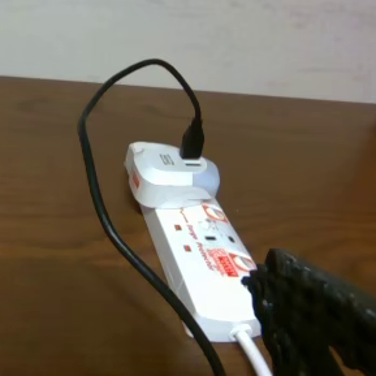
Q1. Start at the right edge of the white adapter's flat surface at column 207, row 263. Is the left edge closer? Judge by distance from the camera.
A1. Yes.

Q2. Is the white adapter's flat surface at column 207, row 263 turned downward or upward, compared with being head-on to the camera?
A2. Upward.

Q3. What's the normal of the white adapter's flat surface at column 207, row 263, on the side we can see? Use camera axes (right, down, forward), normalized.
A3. (0.24, -0.78, -0.57)

